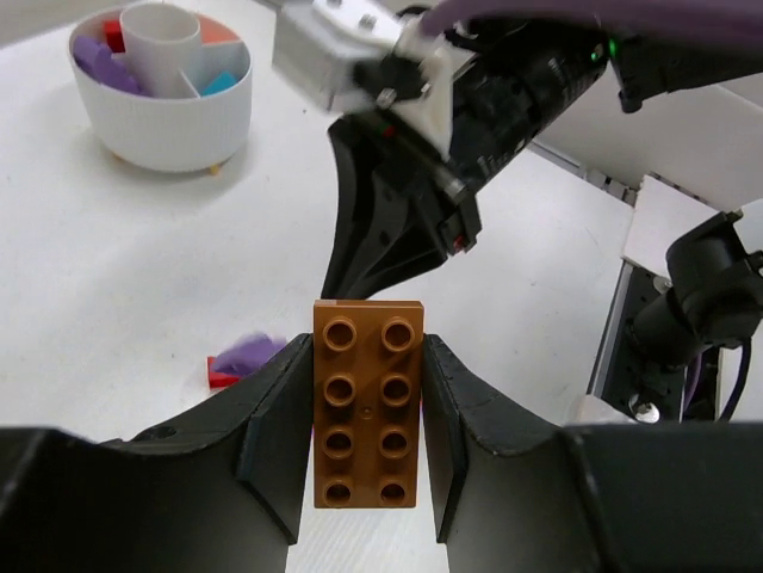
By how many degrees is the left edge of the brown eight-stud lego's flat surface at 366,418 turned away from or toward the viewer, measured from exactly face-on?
1° toward the viewer
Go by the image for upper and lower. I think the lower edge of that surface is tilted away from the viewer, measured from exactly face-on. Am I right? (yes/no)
yes
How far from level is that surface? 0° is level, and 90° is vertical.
42°
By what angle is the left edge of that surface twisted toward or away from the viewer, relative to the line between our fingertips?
3° toward the viewer
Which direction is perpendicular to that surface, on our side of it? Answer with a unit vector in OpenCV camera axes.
x=0.05, y=0.09, z=-1.00
